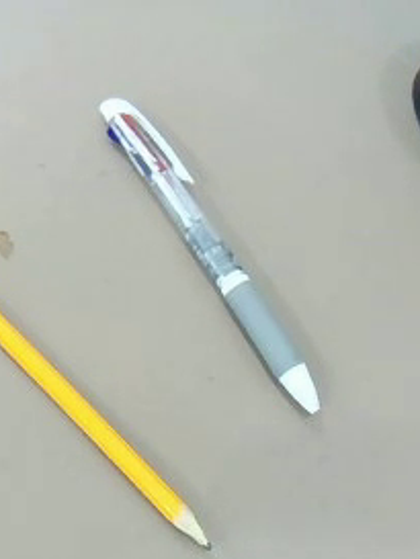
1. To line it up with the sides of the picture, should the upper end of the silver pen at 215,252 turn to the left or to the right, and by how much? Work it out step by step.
Ends: upper 109,97; lower 311,414
Result: turn it right by 33°
